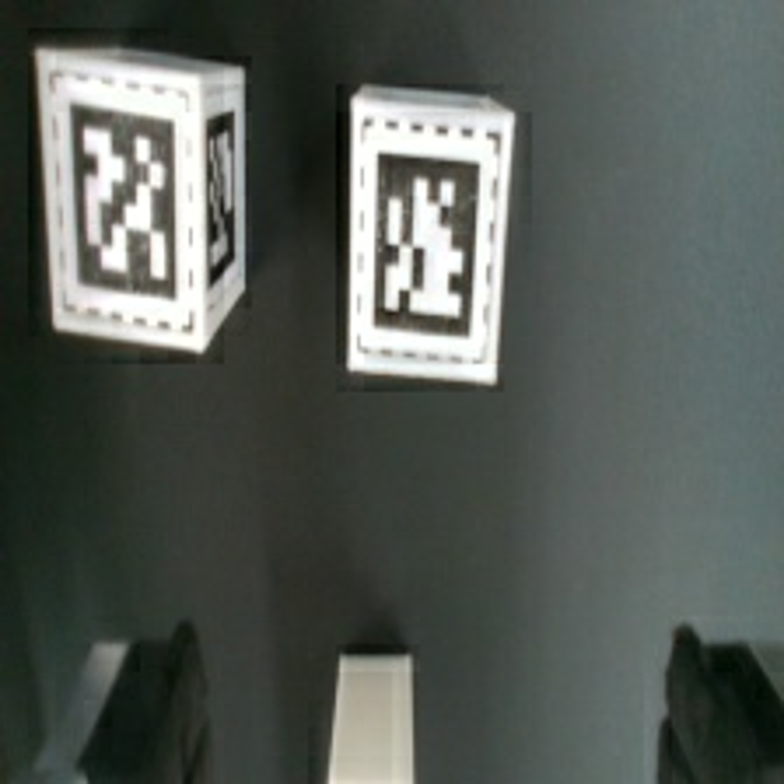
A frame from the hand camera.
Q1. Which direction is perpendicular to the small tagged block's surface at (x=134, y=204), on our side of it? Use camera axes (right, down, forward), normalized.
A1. x=0.00, y=0.30, z=-0.95

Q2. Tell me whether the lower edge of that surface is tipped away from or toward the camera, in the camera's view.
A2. Away.

